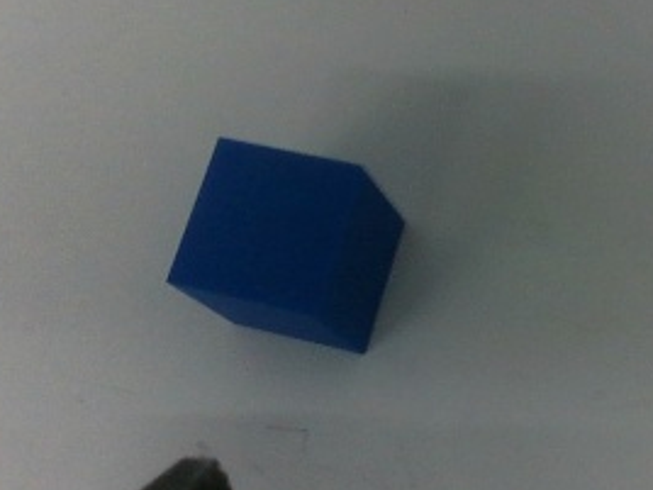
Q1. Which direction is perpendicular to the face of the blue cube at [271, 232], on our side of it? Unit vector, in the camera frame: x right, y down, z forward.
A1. [-0.29, -0.35, -0.89]

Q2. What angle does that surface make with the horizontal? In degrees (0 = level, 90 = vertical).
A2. 1 degree

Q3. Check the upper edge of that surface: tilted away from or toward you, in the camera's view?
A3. away from me

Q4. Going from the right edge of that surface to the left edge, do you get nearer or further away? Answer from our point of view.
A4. further away

